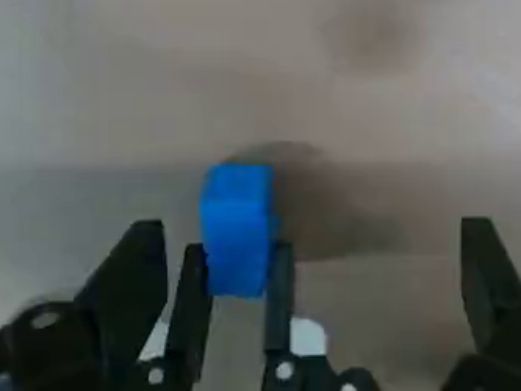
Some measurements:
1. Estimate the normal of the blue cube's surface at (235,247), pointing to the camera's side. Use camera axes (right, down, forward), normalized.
(-0.05, 0.49, -0.87)
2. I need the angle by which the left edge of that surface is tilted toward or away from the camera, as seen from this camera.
away from the camera by 6 degrees
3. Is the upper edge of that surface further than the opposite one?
no
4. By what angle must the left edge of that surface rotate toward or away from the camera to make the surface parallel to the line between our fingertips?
turn it away from the camera by 5 degrees
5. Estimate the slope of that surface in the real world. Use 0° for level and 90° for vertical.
9 degrees
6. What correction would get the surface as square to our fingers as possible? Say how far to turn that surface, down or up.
turn it up by 7 degrees
